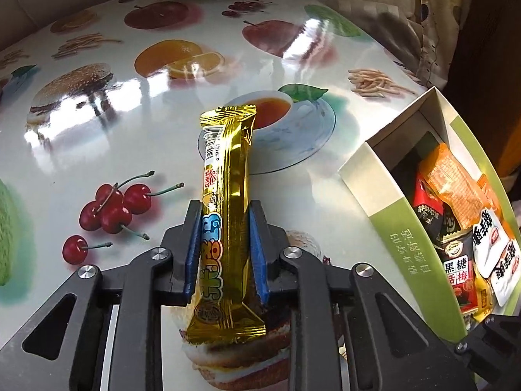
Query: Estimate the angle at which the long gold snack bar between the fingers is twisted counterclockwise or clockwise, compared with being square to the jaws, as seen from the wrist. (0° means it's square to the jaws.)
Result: 2° clockwise
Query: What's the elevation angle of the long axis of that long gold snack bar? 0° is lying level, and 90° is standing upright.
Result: 4°
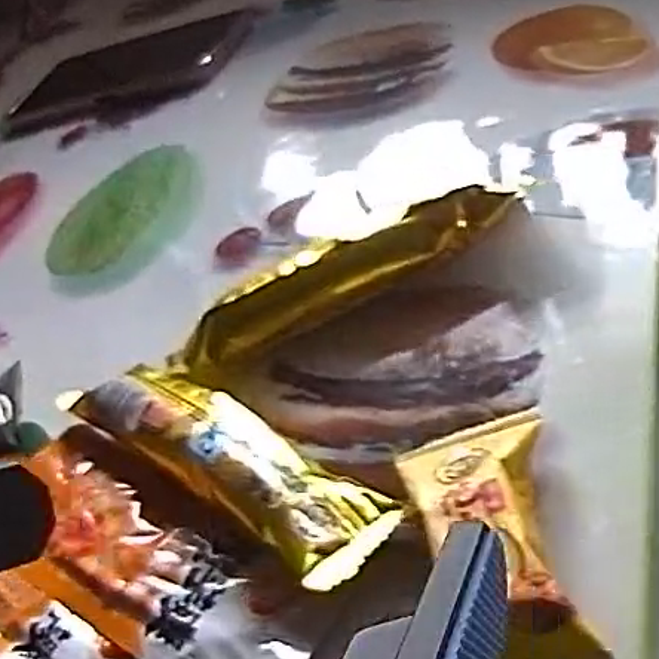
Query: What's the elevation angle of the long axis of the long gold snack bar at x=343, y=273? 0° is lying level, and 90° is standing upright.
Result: 2°
